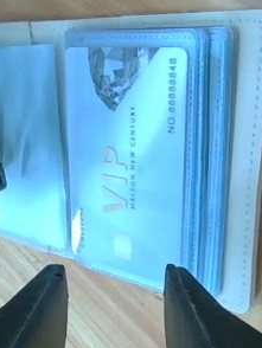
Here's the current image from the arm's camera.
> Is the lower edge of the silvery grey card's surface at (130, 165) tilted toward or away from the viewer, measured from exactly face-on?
away
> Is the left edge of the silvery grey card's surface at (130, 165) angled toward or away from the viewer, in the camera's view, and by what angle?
away by 37 degrees
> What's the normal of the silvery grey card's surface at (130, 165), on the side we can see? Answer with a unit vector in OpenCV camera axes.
[-0.59, 0.22, -0.77]
